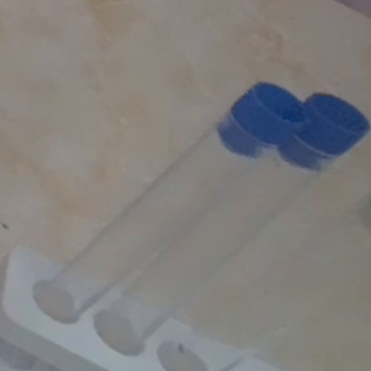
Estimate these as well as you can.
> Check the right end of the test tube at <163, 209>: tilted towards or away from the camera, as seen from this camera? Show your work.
Ends: right <290, 93>; left <48, 316>
Axis, left to right (right, down, forward): [0.51, -0.56, -0.65]
Result: towards
